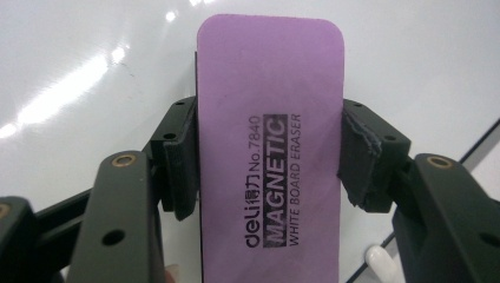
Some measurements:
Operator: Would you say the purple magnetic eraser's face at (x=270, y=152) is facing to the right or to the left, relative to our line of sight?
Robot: Right.
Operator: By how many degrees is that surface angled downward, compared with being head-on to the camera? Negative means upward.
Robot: 7
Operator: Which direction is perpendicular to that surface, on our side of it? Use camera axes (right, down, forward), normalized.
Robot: (0.11, 0.08, -0.99)
